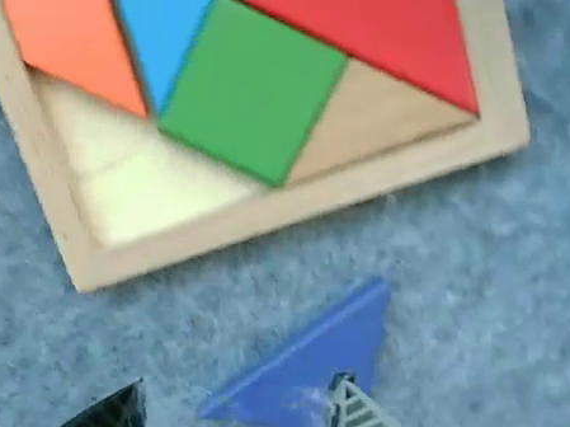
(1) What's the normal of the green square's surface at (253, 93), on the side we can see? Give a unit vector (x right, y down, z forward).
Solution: [0.07, 0.10, -0.99]
